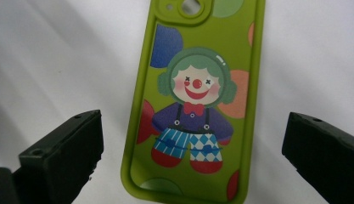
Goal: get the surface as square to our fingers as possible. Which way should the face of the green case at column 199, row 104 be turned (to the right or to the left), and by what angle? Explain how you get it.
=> Normal (right, down, forward): [-0.06, -0.14, -0.99]
Fingers: [-0.02, -0.31, 0.95]
Result: turn it 5° right
